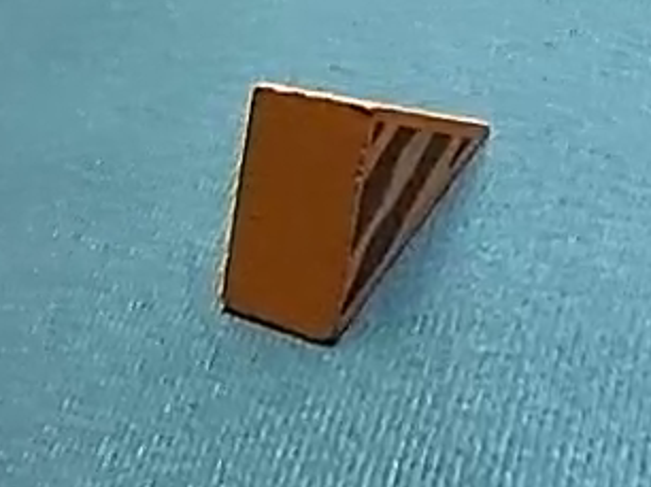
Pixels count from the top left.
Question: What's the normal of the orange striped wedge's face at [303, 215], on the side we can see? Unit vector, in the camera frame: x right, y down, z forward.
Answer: [-0.60, -0.02, -0.80]

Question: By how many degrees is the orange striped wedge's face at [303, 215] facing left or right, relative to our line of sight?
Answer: 38° left

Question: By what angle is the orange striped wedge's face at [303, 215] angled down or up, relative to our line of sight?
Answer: 3° up

